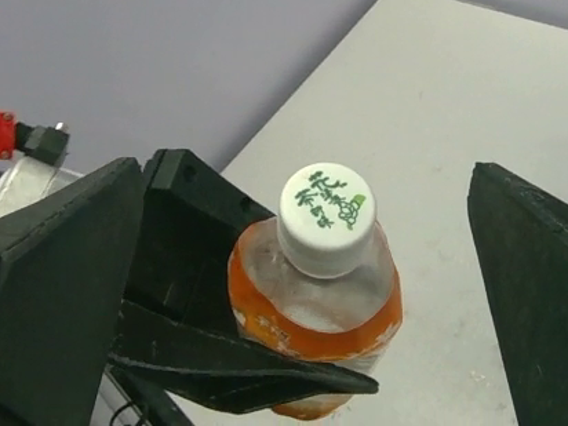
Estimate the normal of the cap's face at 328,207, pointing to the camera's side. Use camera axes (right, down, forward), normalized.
(-0.07, -0.39, -0.92)
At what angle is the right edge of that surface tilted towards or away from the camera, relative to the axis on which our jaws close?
1 deg towards
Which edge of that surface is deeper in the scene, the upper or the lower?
upper
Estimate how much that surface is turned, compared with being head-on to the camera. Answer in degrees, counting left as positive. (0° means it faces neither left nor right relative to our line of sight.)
0
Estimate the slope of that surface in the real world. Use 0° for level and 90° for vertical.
21 deg
